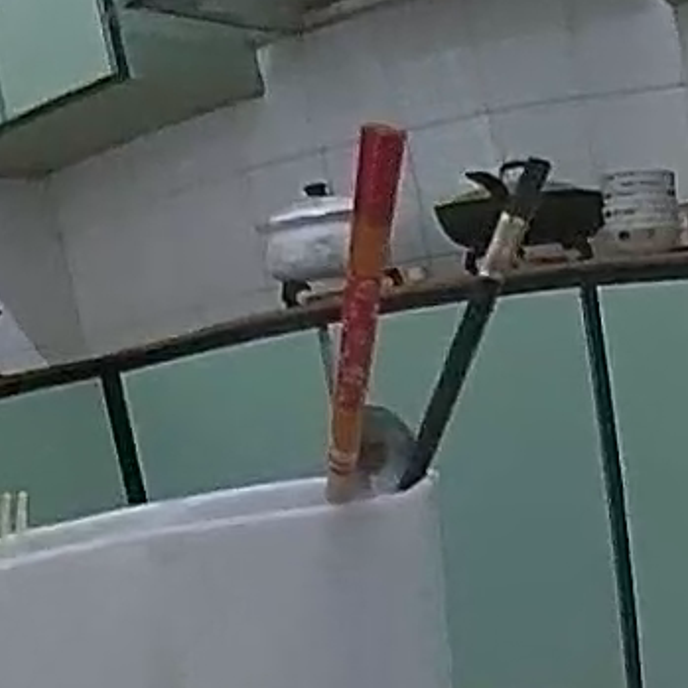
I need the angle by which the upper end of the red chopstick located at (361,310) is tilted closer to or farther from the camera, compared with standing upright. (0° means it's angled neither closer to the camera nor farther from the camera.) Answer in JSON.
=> {"direction": "closer", "degrees": 26}
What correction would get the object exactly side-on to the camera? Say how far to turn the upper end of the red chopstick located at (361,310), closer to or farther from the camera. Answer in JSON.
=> {"turn": "farther", "degrees": 23}
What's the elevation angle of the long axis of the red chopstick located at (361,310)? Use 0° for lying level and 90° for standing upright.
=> 60 degrees.
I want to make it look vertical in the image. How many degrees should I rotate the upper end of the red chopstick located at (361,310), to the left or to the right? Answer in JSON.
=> {"turn": "left", "degrees": 7}
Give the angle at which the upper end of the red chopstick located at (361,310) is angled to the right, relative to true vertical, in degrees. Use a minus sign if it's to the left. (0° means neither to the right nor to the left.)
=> 17
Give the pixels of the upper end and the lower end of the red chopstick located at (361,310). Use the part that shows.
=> (386,123) and (337,500)
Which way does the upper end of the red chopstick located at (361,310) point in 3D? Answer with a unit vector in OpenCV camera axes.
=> (0.10, -0.91, -0.41)
